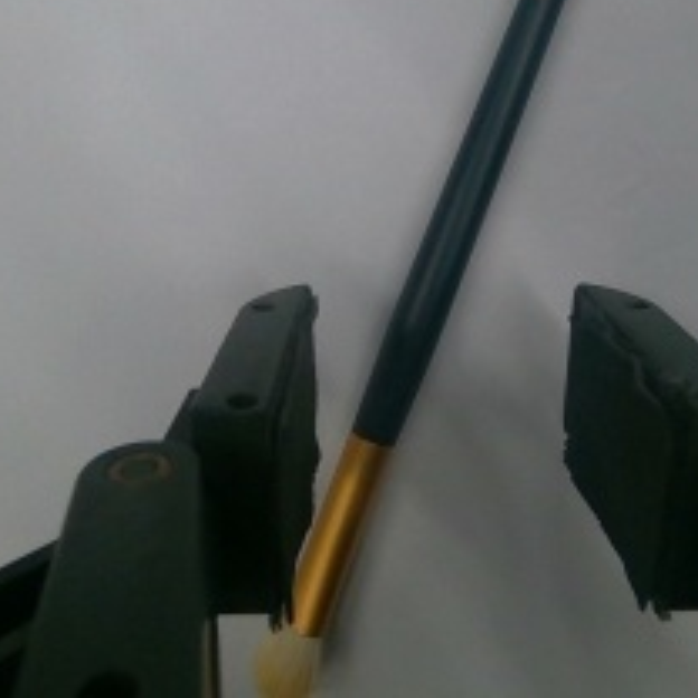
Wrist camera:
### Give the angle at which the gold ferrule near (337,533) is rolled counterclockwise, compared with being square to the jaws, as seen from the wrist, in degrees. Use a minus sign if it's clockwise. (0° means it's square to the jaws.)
-18

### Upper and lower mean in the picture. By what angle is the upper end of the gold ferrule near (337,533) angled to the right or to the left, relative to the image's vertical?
To the right by 18°.

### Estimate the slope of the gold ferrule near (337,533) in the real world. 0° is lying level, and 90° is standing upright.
1°.

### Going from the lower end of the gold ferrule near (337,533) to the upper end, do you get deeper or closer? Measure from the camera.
Closer.

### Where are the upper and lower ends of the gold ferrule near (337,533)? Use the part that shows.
(368,439) and (303,635)

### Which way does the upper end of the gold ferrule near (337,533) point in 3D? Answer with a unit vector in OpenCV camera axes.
x=0.30, y=-0.94, z=-0.18

